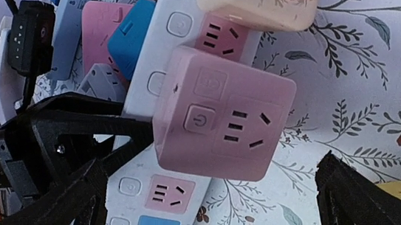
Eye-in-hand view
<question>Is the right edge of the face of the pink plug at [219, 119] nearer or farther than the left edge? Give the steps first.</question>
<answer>Normal (right, down, forward): [0.19, 0.29, -0.94]
Result: farther</answer>
